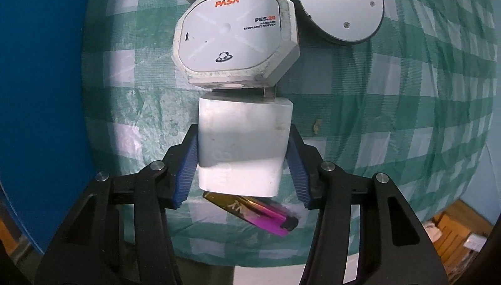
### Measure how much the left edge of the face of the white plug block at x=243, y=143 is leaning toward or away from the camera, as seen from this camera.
5° away from the camera

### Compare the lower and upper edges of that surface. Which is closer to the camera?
The upper edge

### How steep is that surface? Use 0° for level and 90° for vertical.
2°

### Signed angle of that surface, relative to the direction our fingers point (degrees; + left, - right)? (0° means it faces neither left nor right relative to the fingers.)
5

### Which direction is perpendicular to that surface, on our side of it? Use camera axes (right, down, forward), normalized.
[-0.05, 0.36, -0.93]

